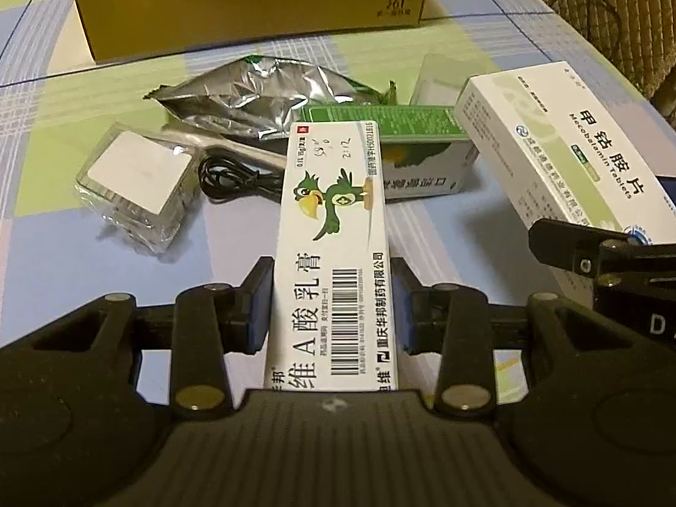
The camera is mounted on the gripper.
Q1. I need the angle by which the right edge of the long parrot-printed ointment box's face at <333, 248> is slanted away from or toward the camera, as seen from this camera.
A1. toward the camera by 2°

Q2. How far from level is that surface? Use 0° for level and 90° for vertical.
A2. 7°

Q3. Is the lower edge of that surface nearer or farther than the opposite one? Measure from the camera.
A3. nearer

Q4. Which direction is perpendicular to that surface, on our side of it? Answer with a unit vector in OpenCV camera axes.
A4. (-0.02, -0.55, -0.83)

